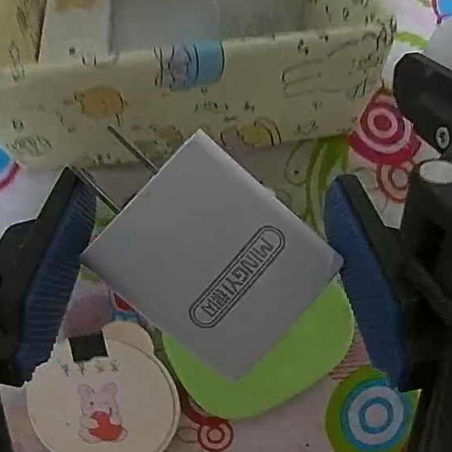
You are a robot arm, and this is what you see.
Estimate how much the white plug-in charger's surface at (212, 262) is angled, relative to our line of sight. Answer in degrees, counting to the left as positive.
-6
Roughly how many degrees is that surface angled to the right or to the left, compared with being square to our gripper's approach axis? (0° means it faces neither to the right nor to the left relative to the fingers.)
5 deg right
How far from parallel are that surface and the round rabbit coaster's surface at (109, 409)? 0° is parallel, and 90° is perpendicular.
24 deg
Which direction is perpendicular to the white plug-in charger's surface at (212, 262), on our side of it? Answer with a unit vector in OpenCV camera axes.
(0.13, 0.10, -0.99)
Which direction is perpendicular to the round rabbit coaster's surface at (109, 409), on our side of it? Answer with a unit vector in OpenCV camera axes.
(0.05, -0.31, -0.95)
